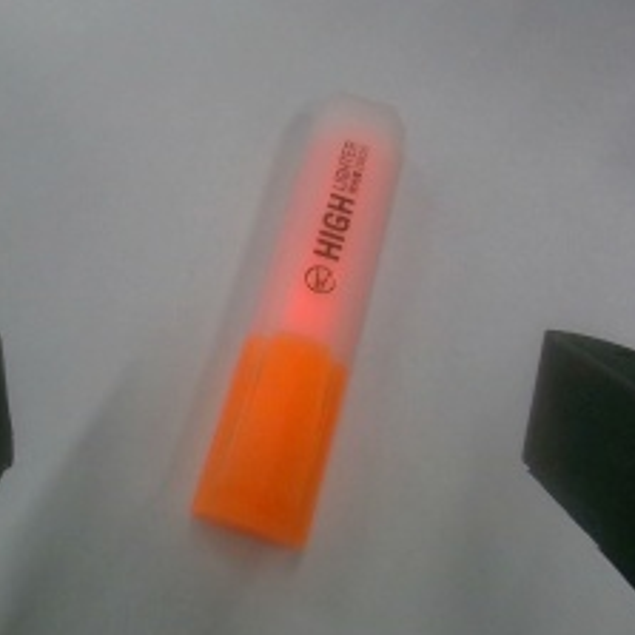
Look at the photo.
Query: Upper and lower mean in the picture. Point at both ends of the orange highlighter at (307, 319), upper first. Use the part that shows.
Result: (366, 100) and (250, 532)
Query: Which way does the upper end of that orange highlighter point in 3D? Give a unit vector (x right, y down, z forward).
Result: x=0.22, y=-0.87, z=0.45
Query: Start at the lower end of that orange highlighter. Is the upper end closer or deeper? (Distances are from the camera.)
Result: Deeper
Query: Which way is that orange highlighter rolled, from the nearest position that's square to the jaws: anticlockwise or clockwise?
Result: Clockwise
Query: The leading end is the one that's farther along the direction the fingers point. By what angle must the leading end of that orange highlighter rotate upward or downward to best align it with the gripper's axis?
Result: Turn it downward by 47 degrees
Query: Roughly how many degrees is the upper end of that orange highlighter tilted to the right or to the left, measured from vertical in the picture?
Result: To the right by 15 degrees
